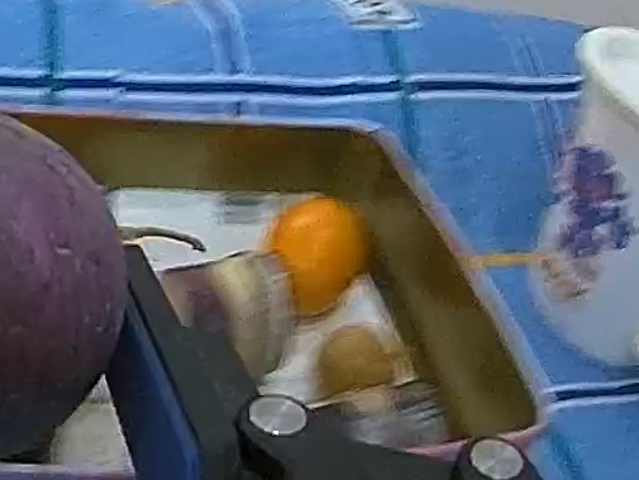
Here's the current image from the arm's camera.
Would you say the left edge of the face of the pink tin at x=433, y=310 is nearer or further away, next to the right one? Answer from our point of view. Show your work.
Normal (right, down, forward): (-0.94, 0.04, -0.34)
Result: Further away.
